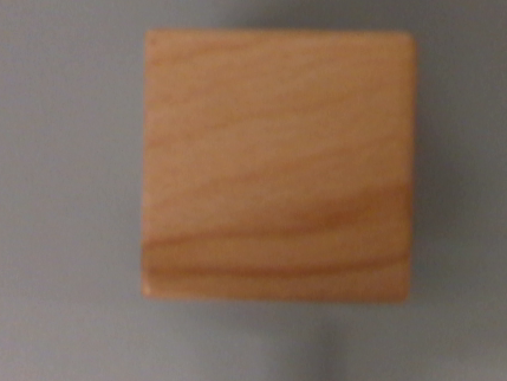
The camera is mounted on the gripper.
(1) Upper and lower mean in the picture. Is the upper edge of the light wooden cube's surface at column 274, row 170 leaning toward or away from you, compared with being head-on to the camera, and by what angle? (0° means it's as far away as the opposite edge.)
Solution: 3 degrees toward me
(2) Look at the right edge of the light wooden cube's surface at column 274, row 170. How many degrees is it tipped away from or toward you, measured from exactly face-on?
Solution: 1 degree toward me
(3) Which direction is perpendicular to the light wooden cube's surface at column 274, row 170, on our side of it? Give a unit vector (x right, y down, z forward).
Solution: [-0.04, 0.08, -1.00]
